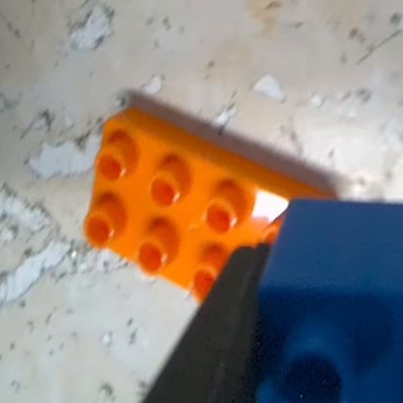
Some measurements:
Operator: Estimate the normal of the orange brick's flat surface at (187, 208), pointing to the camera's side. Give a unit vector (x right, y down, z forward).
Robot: [-0.51, 0.33, -0.79]
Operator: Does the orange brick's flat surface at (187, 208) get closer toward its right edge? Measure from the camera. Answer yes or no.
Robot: yes
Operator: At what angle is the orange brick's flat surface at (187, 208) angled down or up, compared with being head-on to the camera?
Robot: 23° down
